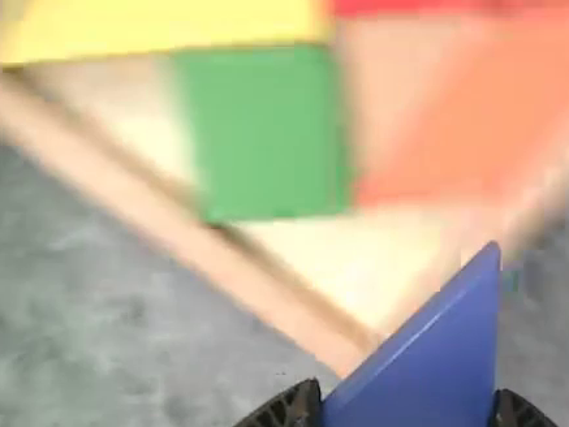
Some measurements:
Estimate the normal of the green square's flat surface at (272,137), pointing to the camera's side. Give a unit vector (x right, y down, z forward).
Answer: (-0.14, 0.15, -0.98)
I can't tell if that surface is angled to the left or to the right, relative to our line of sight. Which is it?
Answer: left
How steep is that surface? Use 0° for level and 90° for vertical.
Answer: 4 degrees
